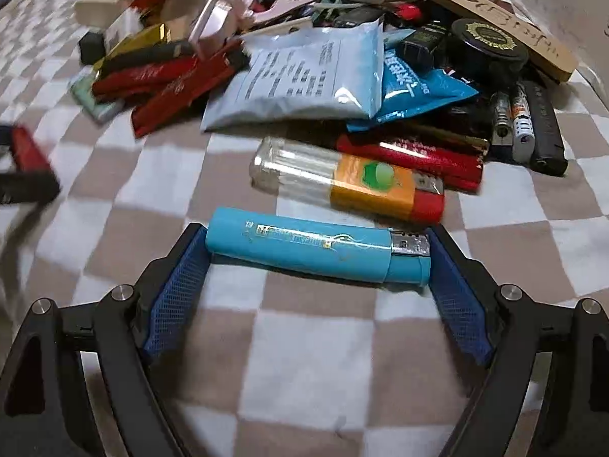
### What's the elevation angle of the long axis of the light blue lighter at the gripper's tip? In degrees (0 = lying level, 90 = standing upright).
1°

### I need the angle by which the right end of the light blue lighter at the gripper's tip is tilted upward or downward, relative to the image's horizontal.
down by 10°

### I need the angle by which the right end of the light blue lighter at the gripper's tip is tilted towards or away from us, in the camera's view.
towards by 8°

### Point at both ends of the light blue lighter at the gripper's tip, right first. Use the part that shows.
(431, 264) and (208, 224)

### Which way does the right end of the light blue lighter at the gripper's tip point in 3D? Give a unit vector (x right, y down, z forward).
(0.97, 0.18, -0.18)

